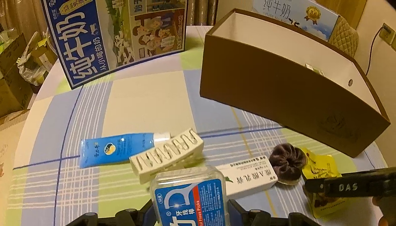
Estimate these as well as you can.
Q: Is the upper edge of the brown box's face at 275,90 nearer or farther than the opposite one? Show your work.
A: Normal (right, down, forward): x=-0.34, y=0.67, z=-0.66
Result: Nearer.
